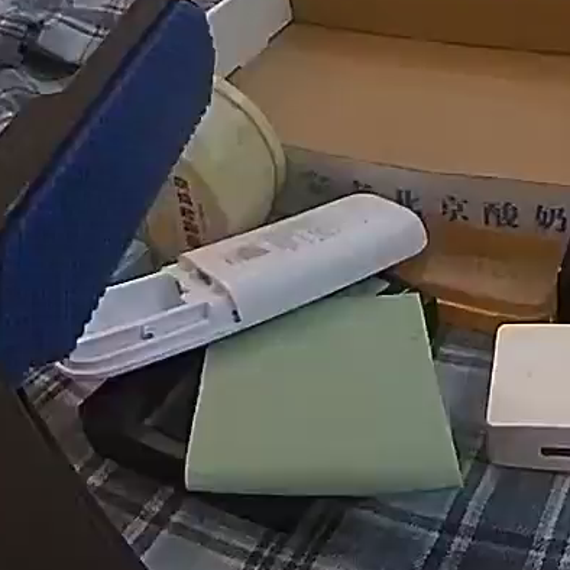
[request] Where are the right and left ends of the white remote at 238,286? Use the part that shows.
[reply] 411,205 and 63,355
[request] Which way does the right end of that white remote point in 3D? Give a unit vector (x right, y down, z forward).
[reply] (0.83, -0.43, 0.36)
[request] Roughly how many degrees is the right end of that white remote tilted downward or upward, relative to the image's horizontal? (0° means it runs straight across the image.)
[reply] 23 degrees upward.
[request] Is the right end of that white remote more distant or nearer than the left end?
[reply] More distant.
